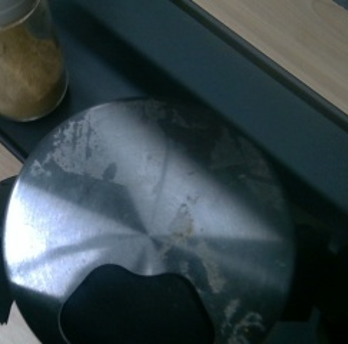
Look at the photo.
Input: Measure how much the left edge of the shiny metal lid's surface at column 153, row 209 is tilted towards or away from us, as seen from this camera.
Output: 8 deg towards.
